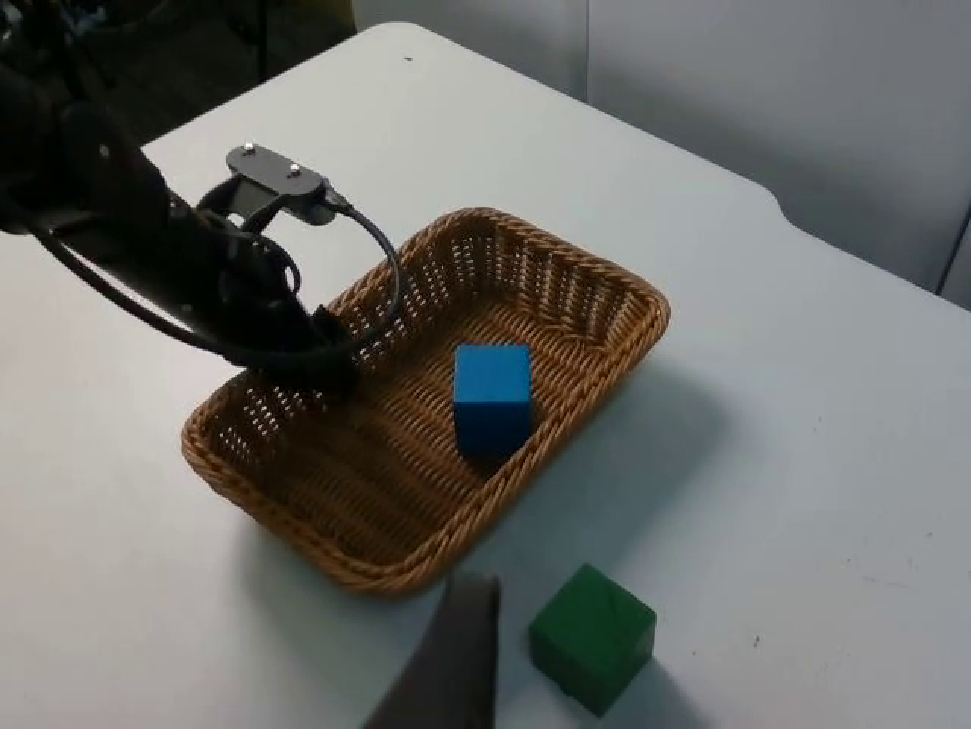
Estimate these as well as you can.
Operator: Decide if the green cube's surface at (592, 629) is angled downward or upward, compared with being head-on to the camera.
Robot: Upward
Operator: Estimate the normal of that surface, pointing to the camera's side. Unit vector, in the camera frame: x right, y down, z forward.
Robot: [-0.05, -0.67, -0.74]
